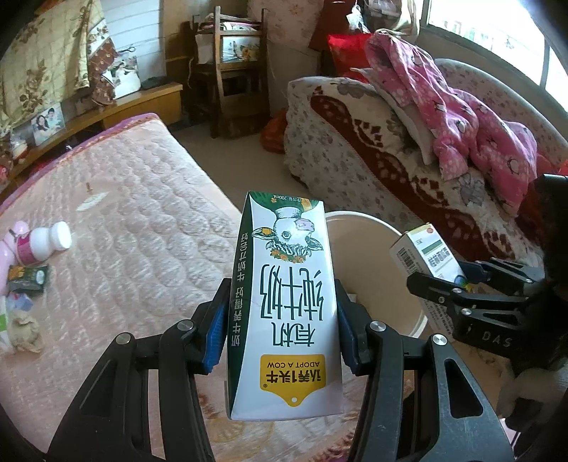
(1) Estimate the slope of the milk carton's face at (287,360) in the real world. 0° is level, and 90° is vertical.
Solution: 11°.
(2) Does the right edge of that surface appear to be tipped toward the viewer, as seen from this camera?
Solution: Nope.
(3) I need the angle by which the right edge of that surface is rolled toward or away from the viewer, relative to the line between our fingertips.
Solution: Away by 8°.
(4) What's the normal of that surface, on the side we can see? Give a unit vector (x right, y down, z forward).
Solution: [0.17, -0.51, -0.84]
